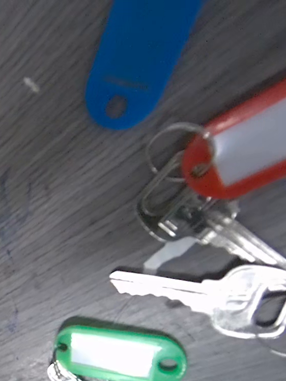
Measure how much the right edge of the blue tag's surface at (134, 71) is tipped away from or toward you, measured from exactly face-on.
Toward by 7 deg.
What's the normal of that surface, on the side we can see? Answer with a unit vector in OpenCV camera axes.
[-0.08, 0.22, -0.97]
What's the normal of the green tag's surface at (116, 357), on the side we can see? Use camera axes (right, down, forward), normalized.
[-0.04, 0.16, -0.99]
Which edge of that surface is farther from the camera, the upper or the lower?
Lower.
